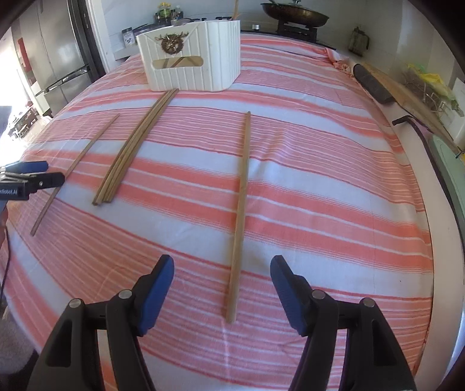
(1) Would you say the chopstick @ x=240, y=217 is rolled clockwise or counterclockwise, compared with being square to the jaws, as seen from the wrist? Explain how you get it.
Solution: Ends: upper x=248, y=111; lower x=228, y=322
Axis, lower to upper (right, down, forward): [0.10, -0.83, 0.55]
Fingers: [-0.06, -0.19, 0.98]
Result: clockwise
